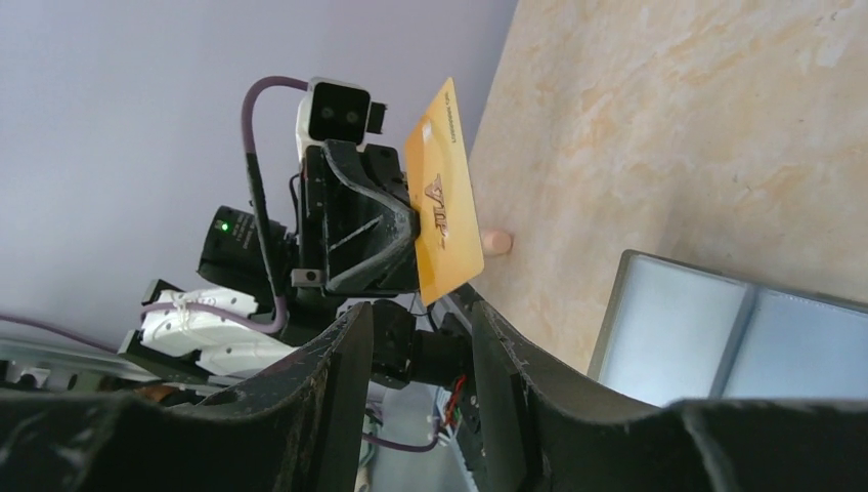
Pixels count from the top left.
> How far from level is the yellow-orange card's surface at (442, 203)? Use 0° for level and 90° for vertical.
16°
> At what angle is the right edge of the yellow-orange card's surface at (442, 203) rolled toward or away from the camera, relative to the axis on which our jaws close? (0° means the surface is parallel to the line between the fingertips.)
64° toward the camera
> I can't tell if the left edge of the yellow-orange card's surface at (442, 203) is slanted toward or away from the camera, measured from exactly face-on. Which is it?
away from the camera
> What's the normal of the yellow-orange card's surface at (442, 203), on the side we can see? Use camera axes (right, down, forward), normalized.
[-0.89, -0.04, -0.45]
